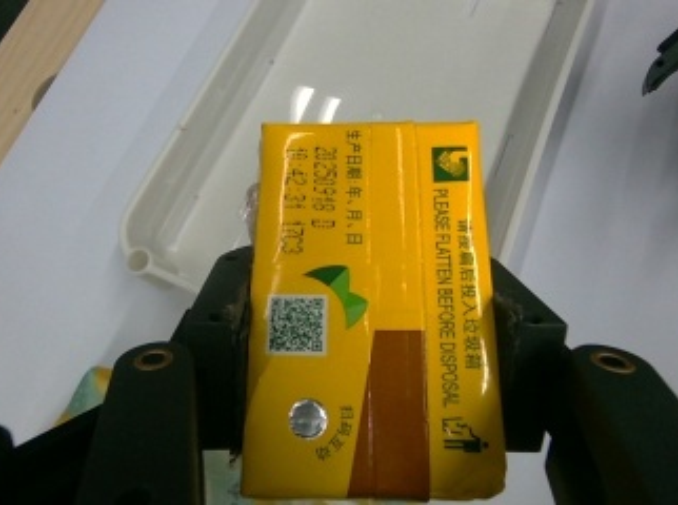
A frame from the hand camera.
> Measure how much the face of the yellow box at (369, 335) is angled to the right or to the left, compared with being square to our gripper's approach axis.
3° to the left
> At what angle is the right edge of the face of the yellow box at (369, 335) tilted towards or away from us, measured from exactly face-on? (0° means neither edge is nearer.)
4° away from us
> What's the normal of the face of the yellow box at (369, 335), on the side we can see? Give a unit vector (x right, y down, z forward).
x=0.01, y=-0.28, z=-0.96
